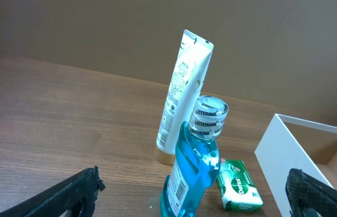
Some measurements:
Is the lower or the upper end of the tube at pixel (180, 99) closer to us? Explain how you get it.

Ends: upper (202, 35); lower (158, 161)
Axis, lower to upper (right, down, forward): x=0.27, y=-0.84, z=-0.46
Result: Upper.

